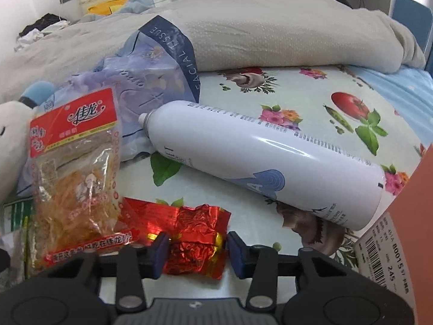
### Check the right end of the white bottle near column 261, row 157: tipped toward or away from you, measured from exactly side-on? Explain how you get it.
Ends: right column 376, row 208; left column 140, row 115
Axis, left to right (right, down, forward): x=0.88, y=0.35, z=-0.33
Result: Toward.

